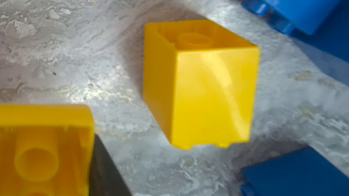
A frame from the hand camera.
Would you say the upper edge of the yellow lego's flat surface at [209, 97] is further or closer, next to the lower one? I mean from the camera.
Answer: Closer
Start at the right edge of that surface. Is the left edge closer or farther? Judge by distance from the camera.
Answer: Closer
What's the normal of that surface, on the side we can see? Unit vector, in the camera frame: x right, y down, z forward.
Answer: (0.39, 0.50, -0.77)
